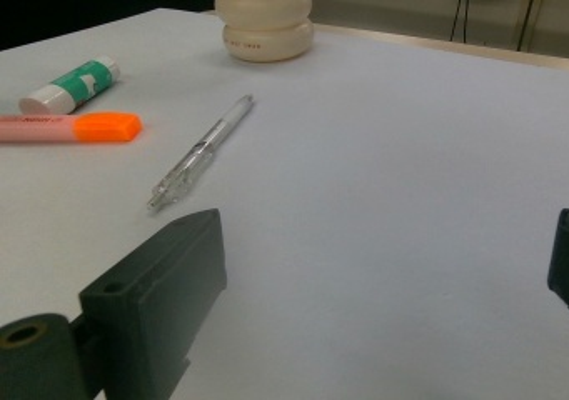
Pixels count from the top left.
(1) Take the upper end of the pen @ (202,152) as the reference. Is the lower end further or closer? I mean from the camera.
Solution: closer
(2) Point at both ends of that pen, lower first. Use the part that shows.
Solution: (152,211) and (250,95)
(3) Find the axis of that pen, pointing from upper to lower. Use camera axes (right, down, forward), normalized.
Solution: [-0.29, 0.65, -0.70]
